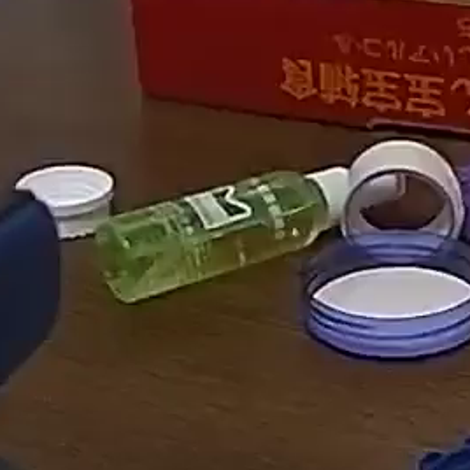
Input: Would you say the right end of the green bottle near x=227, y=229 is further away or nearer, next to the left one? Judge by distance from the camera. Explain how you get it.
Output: Ends: right x=353, y=188; left x=100, y=268
Axis, left to right (right, down, forward): [0.86, -0.28, 0.42]
Result: Further away.
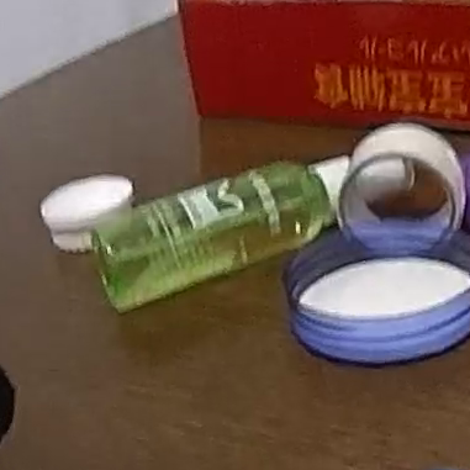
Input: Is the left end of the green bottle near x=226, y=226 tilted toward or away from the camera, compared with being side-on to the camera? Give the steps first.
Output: Ends: left x=99, y=273; right x=355, y=182
Axis, right to left (right, down, forward): [-0.90, 0.31, -0.30]
Result: Toward.
